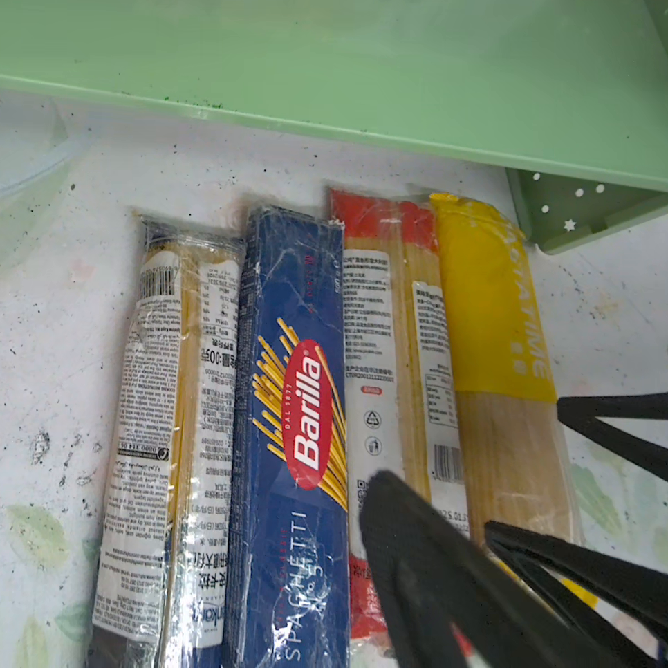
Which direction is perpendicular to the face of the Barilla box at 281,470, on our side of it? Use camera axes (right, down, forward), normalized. x=0.21, y=-0.21, z=-0.95
